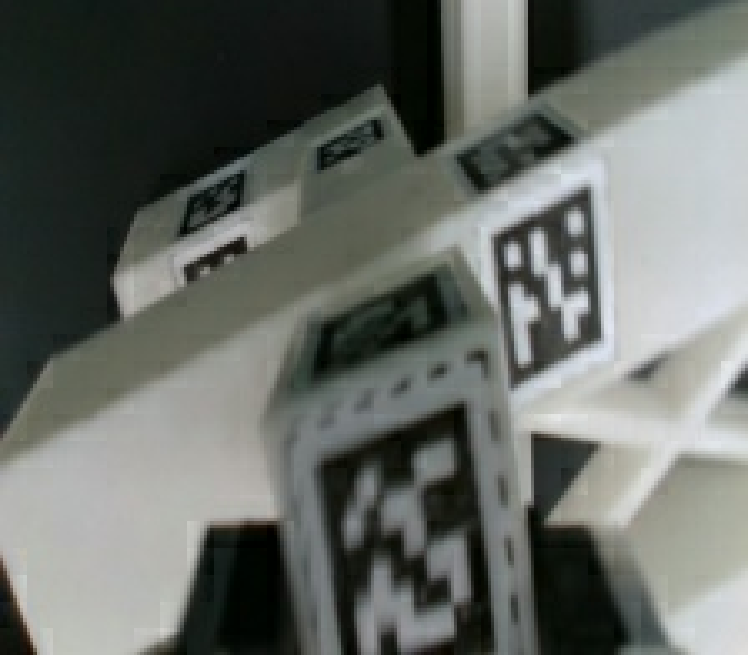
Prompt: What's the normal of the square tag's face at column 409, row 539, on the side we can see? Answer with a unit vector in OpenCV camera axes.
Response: [0.05, 0.08, -1.00]

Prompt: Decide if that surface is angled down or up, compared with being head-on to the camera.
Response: Down.

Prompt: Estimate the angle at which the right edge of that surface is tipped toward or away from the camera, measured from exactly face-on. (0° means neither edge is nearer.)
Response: Away by 7°.

